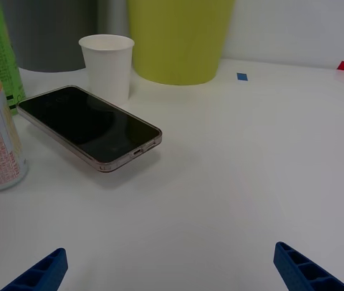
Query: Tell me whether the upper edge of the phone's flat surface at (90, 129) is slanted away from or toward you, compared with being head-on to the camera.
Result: away
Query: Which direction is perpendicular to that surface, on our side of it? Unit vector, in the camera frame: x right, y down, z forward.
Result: [0.07, -0.82, -0.56]
